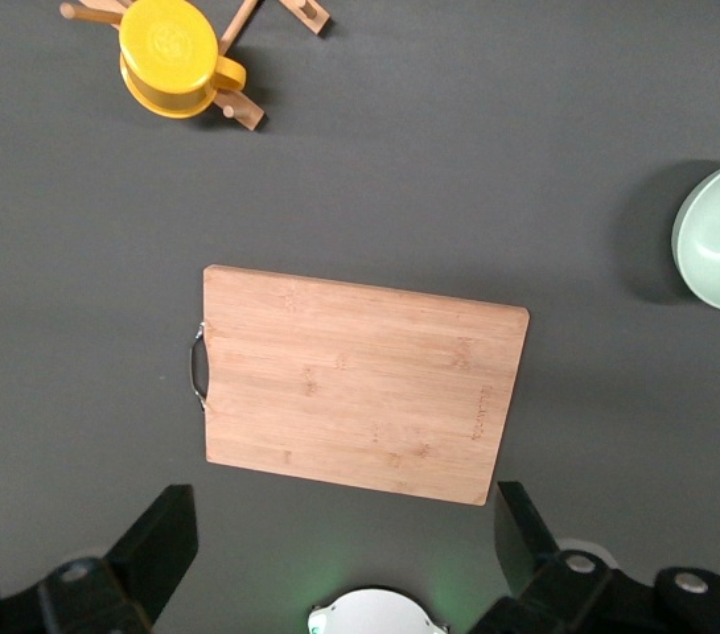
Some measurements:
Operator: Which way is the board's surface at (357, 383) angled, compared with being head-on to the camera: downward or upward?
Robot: down
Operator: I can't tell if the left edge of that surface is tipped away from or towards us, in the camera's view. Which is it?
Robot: away
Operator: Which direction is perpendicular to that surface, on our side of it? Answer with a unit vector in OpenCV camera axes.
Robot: (-0.14, 0.34, -0.93)
